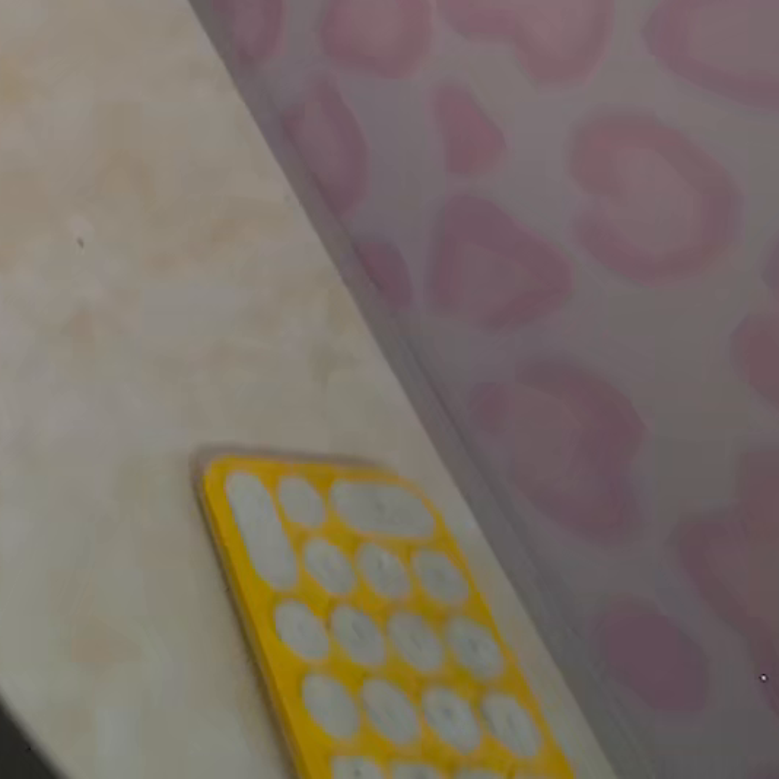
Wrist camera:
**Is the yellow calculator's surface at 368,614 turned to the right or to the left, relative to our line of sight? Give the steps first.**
Normal (right, down, forward): x=0.56, y=-0.45, z=-0.70
Result: To the right

